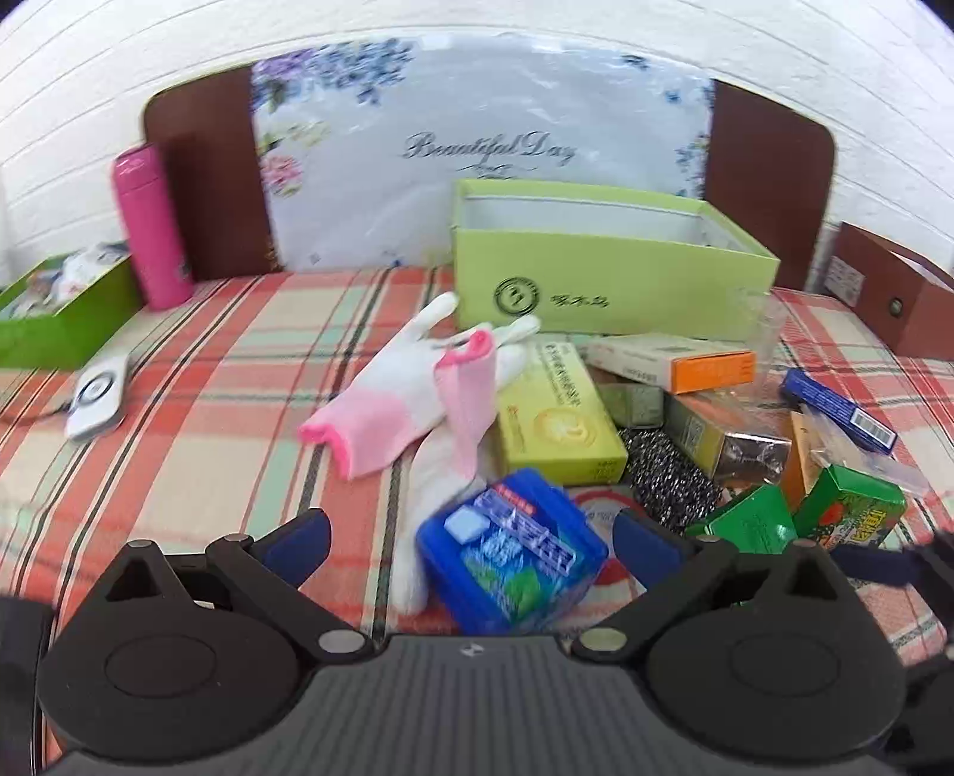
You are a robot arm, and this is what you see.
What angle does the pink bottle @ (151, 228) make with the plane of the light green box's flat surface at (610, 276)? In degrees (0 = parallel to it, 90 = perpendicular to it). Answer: 1 degree.
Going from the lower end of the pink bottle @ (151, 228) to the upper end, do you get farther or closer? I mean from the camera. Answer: Closer.
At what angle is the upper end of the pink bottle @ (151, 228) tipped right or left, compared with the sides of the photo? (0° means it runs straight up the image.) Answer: Left by 14 degrees.
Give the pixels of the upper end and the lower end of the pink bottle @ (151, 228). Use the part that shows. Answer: (134, 148) and (174, 307)
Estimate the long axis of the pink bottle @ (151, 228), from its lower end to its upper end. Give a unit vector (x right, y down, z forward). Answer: (0.04, -0.77, -0.64)
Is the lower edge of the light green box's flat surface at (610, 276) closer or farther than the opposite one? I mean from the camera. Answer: Farther.
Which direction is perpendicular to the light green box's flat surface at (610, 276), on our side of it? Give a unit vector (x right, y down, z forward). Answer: (0.01, 0.66, -0.75)
